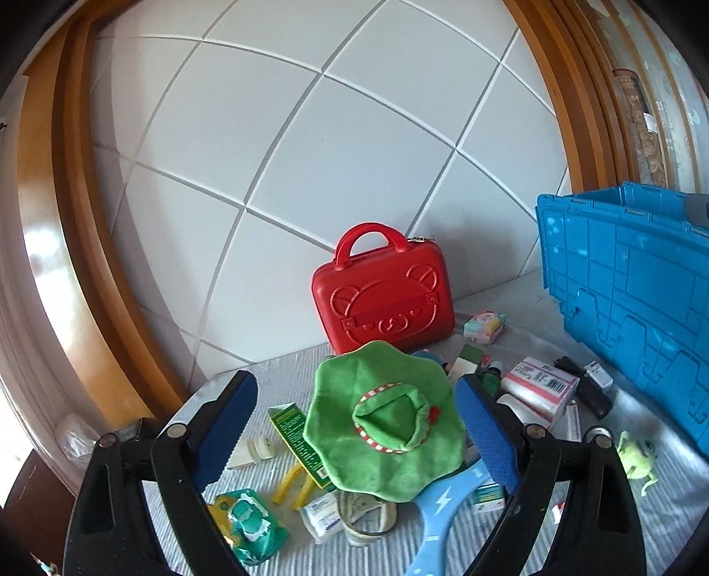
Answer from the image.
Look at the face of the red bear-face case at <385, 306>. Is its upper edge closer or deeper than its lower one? closer
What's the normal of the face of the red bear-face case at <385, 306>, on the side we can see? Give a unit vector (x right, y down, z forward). x=0.05, y=0.27, z=-0.96
